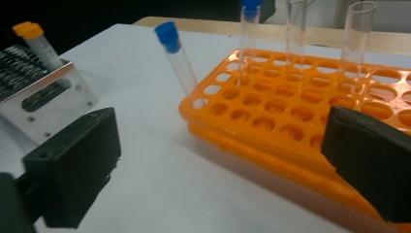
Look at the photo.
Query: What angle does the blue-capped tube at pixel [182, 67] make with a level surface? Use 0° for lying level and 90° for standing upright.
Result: 84 degrees.
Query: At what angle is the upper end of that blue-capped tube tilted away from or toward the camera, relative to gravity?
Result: Toward the camera by 5 degrees.
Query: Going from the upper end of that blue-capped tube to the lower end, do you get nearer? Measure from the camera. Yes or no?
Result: No.
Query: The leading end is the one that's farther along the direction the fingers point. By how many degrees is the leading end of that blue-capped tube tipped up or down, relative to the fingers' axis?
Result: Down by 58 degrees.
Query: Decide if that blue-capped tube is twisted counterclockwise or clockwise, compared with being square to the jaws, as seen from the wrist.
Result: Counterclockwise.
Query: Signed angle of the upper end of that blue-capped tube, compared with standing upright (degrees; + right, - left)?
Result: -4
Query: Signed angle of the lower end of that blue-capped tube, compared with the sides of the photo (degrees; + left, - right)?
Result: -24
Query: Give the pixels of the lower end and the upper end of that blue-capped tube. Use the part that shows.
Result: [199, 107] and [163, 23]
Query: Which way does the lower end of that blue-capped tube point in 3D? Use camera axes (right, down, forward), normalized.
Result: [0.26, 0.62, 0.74]
